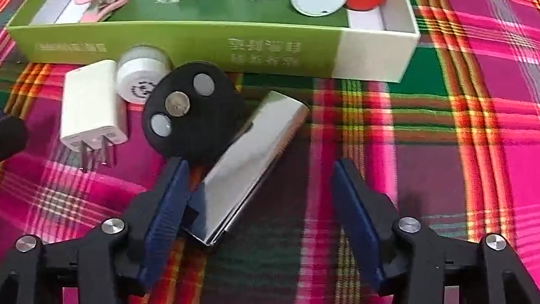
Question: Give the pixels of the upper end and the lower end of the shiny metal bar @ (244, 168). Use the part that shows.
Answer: (290, 95) and (197, 240)

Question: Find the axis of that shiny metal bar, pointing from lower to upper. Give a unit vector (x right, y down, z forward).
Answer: x=0.49, y=-0.81, z=0.33

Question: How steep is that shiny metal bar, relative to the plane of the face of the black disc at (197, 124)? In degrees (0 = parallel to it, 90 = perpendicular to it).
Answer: 17°.

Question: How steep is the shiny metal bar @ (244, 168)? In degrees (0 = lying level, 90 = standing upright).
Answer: 2°.

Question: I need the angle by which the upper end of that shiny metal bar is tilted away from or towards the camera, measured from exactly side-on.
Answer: Away from the camera by 15°.

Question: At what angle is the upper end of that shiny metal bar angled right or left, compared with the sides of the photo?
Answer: Right by 33°.

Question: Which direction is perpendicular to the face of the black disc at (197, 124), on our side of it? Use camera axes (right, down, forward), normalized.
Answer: x=0.13, y=0.04, z=-0.99

